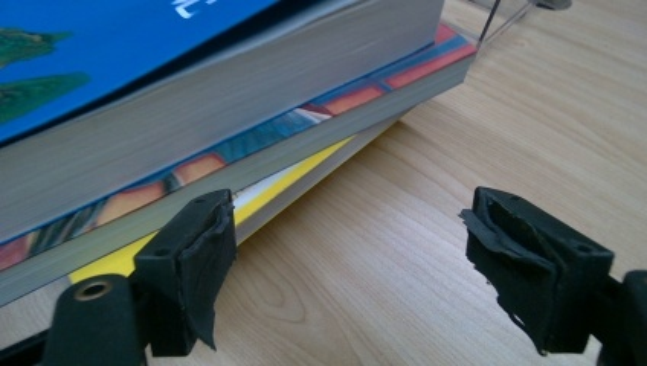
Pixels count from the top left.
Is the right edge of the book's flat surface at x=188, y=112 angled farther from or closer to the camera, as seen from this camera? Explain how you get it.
Normal (right, down, forward): x=0.56, y=0.62, z=-0.55
Result: farther
